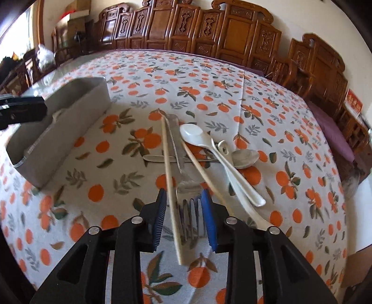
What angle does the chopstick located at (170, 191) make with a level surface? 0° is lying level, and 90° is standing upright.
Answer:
1°.
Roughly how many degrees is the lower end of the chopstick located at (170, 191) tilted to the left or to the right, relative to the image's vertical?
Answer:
7° right.
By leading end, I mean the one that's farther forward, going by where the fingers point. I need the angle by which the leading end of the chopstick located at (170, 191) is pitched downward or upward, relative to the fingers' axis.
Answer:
40° up.
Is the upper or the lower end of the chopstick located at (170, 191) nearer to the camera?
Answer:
Lower.
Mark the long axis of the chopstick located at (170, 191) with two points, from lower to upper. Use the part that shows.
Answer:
(181, 265) and (162, 116)
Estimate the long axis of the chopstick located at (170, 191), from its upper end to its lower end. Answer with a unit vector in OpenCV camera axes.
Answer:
(0.16, 0.78, -0.60)
